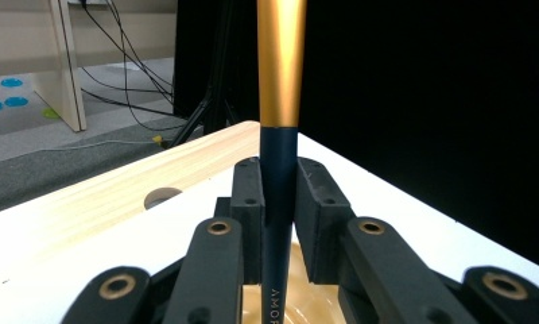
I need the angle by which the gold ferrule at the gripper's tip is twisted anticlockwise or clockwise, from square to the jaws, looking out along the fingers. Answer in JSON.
{"direction": "clockwise", "degrees": 1}
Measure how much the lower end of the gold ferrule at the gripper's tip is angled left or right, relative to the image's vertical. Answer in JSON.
{"direction": "left", "degrees": 3}
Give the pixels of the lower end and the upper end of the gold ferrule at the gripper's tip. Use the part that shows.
x=279, y=126 and x=285, y=0
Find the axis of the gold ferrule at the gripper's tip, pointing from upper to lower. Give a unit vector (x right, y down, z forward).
[-0.04, 0.96, 0.28]
